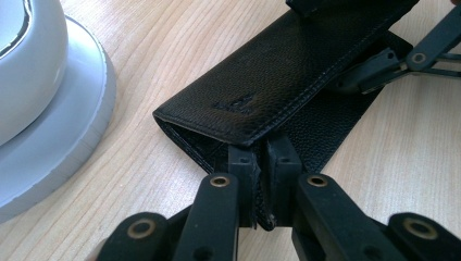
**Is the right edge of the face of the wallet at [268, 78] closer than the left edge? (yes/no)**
yes

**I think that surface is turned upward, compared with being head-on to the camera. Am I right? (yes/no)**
yes

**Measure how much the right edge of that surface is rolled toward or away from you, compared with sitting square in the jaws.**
17° toward me

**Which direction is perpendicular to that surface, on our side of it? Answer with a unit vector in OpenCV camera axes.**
(-0.30, -0.69, -0.66)

